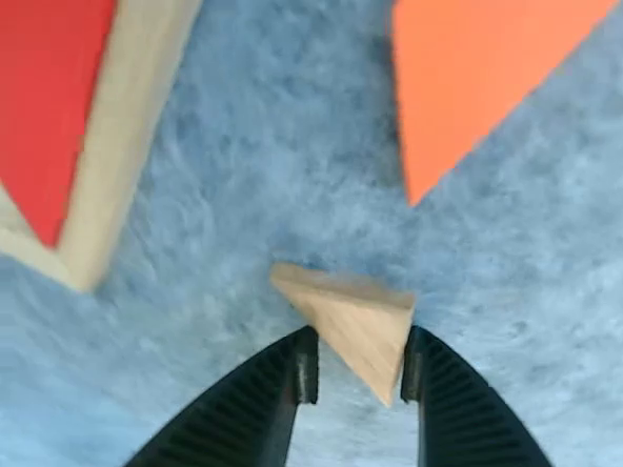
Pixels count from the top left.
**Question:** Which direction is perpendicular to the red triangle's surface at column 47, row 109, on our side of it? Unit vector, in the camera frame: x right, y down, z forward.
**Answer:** [-0.21, 0.51, -0.83]

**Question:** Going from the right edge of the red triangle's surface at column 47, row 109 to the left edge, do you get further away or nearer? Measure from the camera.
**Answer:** Further away.

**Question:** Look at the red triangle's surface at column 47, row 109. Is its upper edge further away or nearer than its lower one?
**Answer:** Nearer.

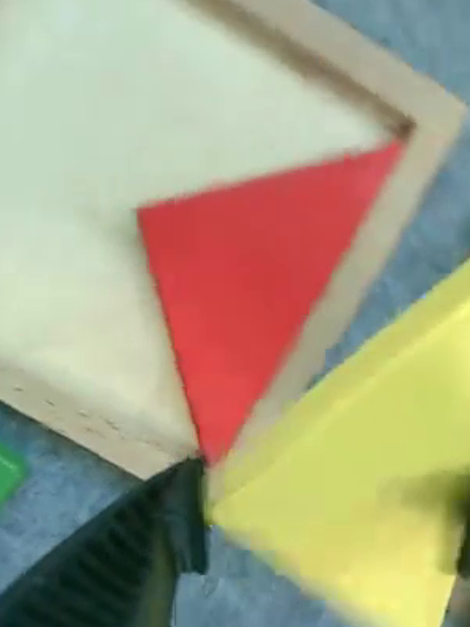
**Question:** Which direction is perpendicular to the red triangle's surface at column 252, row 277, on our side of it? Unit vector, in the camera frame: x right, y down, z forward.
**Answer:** [0.03, 0.05, -1.00]

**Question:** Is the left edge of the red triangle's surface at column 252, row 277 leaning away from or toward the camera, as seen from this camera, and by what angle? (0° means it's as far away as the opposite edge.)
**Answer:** Toward the camera by 3 degrees.

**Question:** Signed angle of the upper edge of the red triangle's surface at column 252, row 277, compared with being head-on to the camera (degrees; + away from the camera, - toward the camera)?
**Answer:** 0

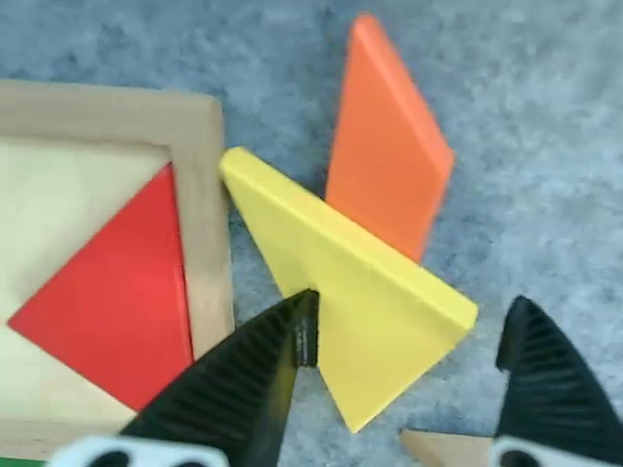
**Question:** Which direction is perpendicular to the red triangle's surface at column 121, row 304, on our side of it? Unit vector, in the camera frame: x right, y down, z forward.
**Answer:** [-0.10, 0.46, -0.88]

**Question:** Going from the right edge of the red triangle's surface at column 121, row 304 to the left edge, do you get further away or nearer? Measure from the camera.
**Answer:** Further away.

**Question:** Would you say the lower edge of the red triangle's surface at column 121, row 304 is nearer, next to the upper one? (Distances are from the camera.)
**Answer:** No.

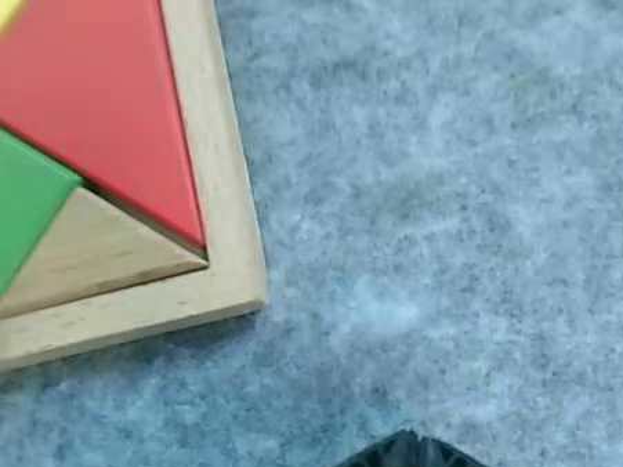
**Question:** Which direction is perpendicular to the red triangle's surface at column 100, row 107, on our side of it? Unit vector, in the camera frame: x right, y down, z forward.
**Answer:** [-0.25, -0.30, -0.92]

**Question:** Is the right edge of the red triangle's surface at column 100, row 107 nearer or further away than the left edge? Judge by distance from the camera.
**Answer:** Nearer.

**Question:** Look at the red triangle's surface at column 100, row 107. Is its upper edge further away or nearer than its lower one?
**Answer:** Further away.

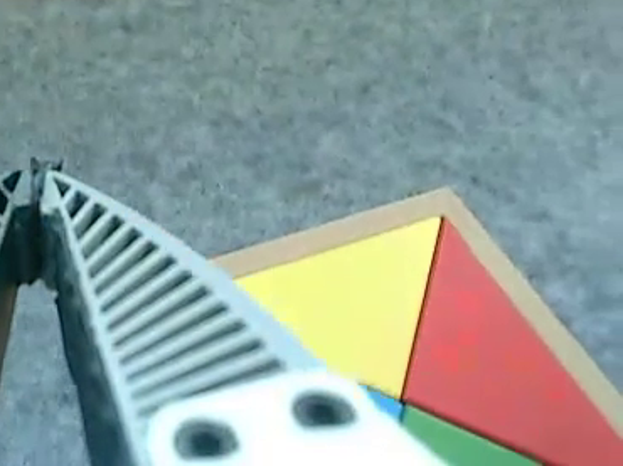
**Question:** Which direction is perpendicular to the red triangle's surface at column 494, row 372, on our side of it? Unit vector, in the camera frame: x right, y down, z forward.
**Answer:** [0.16, -0.59, -0.79]

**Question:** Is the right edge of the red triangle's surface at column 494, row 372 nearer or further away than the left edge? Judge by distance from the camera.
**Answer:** Further away.

